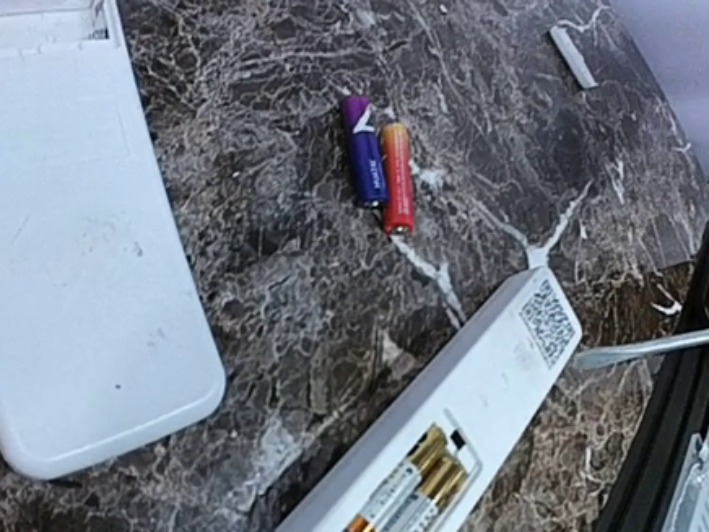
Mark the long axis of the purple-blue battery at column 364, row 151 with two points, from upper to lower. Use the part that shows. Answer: column 353, row 96 and column 375, row 207
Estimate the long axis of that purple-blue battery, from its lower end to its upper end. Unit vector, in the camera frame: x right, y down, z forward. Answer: x=-0.17, y=-0.95, z=0.27
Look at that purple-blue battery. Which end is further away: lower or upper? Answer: Upper.
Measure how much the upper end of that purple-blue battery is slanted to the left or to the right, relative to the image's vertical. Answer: Left by 11 degrees.
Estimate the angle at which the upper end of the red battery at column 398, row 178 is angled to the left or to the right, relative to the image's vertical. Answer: Left by 4 degrees.
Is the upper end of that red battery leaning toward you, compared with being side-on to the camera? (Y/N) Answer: N
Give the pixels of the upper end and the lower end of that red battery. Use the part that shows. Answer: column 394, row 124 and column 401, row 233
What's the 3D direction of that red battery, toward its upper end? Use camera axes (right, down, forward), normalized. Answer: x=-0.03, y=-0.93, z=0.38
